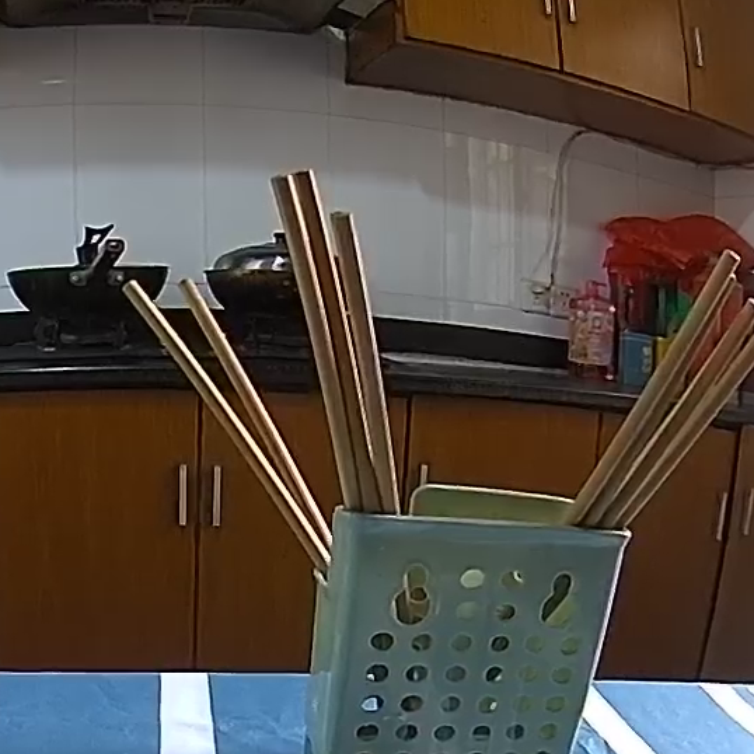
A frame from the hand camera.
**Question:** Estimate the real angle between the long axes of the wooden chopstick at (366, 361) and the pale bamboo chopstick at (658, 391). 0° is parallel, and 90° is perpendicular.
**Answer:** 34°

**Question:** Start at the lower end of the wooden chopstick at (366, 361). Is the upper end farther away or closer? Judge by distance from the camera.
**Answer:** closer

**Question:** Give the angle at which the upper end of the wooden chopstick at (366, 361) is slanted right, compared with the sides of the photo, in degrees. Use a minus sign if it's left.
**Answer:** -10

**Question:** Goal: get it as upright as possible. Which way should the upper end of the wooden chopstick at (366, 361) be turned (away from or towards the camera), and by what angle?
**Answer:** turn it away from the camera by 11°

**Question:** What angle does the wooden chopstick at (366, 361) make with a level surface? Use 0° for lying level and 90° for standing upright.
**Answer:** 73°

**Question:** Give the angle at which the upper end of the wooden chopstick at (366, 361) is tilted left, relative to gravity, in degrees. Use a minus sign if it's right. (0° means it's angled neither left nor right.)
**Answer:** 13

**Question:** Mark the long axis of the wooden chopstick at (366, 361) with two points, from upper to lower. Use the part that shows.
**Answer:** (336, 210) and (390, 514)

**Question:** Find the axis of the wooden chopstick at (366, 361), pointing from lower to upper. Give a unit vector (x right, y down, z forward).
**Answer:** (-0.14, -0.96, -0.24)

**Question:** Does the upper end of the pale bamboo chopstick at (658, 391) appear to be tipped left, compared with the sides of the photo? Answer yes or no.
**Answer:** no

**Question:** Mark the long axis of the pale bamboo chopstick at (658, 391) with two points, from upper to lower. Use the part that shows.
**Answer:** (733, 251) and (575, 528)

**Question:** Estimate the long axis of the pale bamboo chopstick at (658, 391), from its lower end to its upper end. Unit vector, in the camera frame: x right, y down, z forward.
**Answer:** (0.43, -0.87, -0.22)

